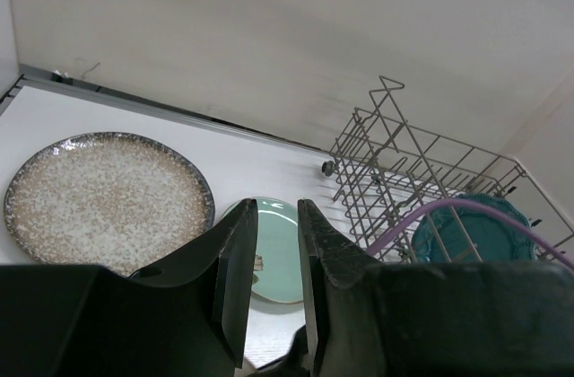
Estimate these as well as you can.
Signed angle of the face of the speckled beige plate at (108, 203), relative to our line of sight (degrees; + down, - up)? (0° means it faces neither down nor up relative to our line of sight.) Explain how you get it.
Normal (right, down, forward): (0.41, -0.65, -0.64)
Result: -38
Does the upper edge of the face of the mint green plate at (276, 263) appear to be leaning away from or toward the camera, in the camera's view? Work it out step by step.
Normal (right, down, forward): (0.39, -0.65, -0.65)
Result: Away
